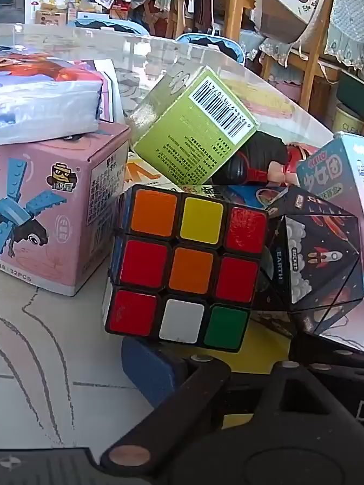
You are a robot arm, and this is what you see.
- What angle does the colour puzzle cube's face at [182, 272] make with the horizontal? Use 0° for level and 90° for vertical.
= 60 degrees
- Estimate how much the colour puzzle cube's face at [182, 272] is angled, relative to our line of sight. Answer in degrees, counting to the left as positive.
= -12
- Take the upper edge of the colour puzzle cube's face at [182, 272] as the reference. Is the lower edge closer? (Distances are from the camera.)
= no
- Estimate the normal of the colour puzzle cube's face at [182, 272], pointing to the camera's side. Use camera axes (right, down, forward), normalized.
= x=0.20, y=0.11, z=-0.97
